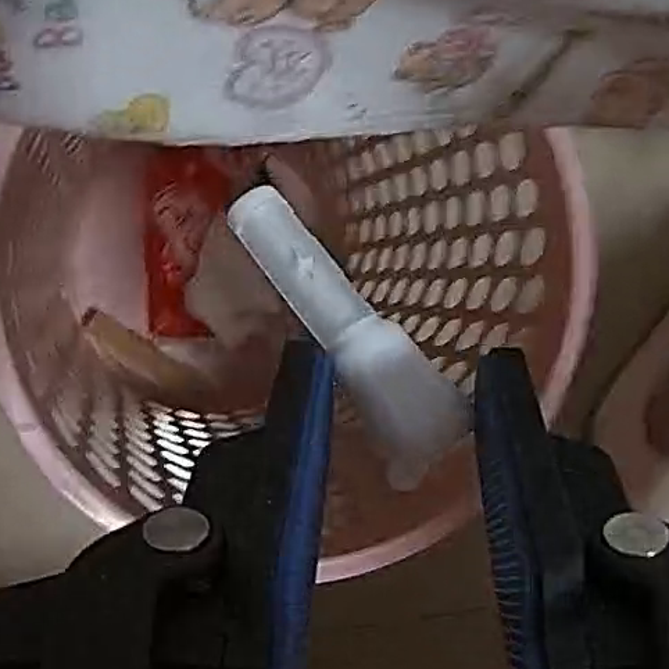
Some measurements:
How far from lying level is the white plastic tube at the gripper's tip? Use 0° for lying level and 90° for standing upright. 30 deg
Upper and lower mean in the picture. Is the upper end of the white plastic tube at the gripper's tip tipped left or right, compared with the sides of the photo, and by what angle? 37 deg left
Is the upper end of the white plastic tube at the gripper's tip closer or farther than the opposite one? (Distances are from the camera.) Farther
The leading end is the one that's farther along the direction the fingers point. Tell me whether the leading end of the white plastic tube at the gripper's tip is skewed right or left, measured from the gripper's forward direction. Left
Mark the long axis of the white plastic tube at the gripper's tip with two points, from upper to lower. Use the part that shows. x=246, y=191 and x=449, y=461
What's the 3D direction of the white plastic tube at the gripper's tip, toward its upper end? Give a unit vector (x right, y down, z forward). (-0.57, -0.77, 0.28)
